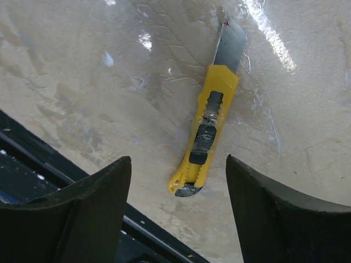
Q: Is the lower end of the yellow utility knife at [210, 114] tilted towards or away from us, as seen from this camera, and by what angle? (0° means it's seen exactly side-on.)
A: 26 deg away.
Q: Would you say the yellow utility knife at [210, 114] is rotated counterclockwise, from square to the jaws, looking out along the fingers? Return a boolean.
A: False
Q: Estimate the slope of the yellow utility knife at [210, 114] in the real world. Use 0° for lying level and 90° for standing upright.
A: 3 deg.
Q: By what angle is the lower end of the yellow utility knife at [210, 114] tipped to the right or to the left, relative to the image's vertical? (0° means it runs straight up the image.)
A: 17 deg left.
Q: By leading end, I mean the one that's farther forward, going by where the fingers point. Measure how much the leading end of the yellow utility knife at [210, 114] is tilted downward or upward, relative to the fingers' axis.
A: 70 deg up.
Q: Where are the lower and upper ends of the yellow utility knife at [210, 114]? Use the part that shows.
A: [184, 198] and [239, 20]
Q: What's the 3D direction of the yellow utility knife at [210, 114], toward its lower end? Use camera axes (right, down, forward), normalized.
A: (-0.20, 0.85, 0.48)
